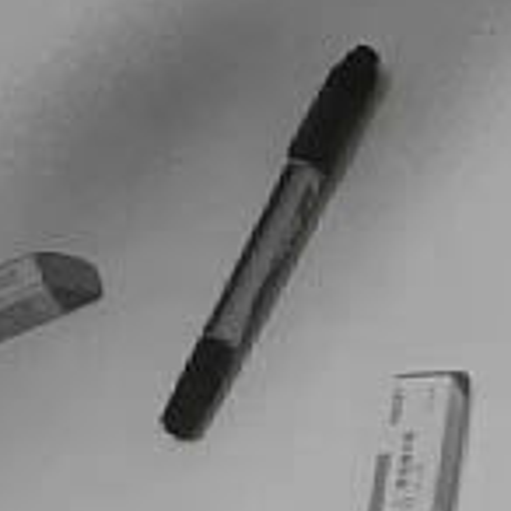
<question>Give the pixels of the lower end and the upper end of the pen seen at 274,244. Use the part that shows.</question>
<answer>178,436 and 370,50</answer>
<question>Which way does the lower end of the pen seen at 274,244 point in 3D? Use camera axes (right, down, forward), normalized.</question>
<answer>x=-0.38, y=0.74, z=-0.55</answer>
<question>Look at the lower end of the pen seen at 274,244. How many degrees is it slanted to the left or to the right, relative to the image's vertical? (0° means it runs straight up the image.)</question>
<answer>to the left by 26 deg</answer>
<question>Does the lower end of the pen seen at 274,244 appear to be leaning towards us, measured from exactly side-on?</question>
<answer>yes</answer>
